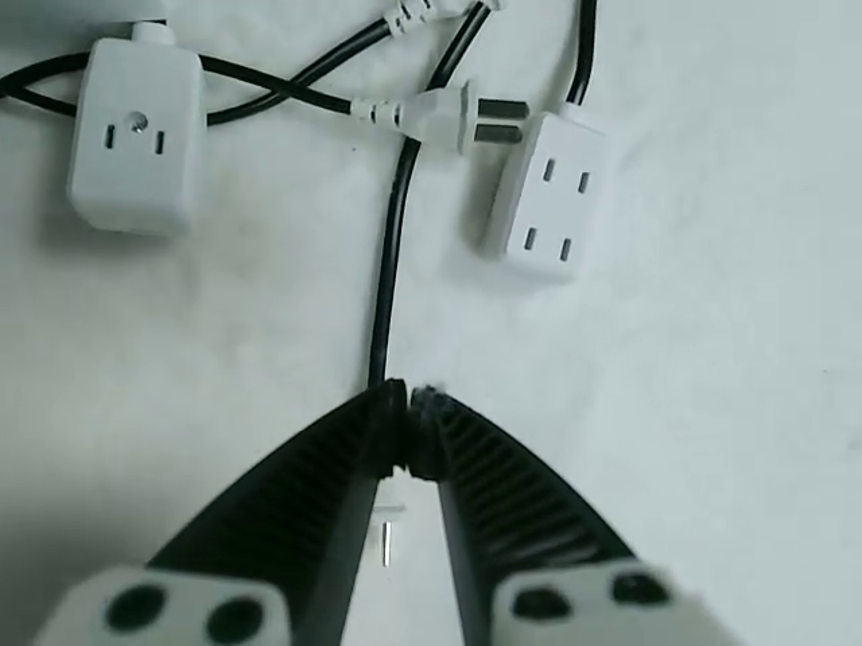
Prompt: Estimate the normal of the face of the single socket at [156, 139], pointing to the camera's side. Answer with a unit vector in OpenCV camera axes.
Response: (0.23, -0.17, -0.96)

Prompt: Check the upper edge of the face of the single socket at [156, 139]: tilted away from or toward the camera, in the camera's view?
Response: Away from the camera

